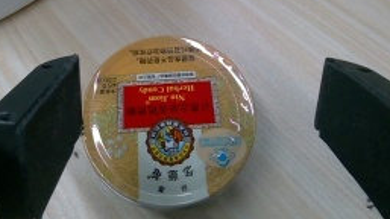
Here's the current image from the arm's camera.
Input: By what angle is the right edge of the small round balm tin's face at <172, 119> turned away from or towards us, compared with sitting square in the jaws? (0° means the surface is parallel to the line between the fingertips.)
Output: 2° towards.
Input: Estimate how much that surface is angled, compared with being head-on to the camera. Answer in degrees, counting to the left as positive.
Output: 0
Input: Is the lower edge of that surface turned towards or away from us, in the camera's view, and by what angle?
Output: 17° towards.
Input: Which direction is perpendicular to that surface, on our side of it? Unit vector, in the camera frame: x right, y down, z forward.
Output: (0.05, -0.31, -0.95)
